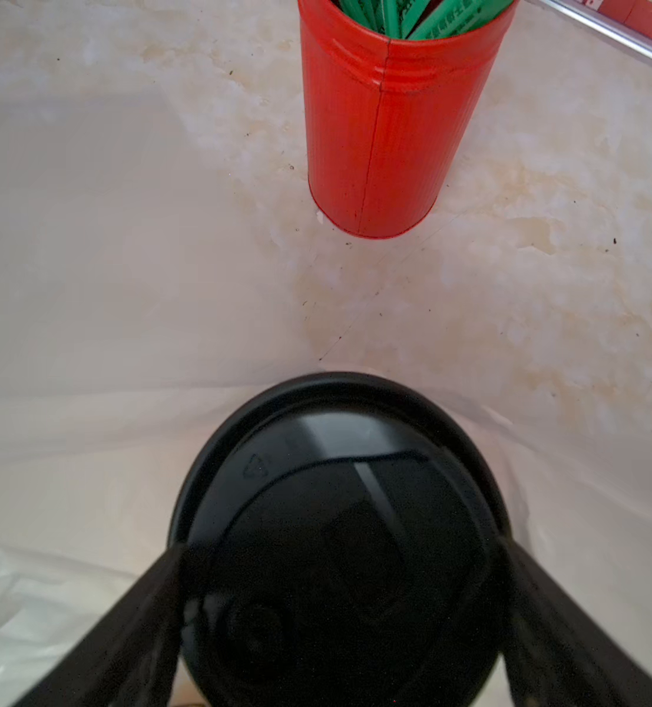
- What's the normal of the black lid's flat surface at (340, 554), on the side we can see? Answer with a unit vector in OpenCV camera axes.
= x=-0.07, y=-0.11, z=-0.99
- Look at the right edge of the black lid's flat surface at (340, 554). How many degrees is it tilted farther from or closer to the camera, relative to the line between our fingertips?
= 3 deg closer
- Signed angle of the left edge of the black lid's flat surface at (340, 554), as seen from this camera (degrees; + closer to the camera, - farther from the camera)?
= -2
